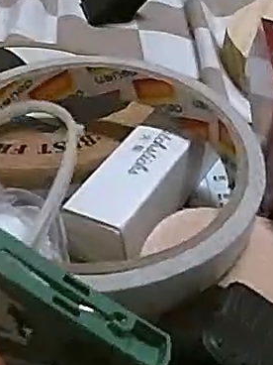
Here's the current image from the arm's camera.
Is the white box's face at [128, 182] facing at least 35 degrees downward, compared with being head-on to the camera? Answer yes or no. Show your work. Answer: Normal (right, down, forward): [-0.06, -0.74, -0.67]
Result: No
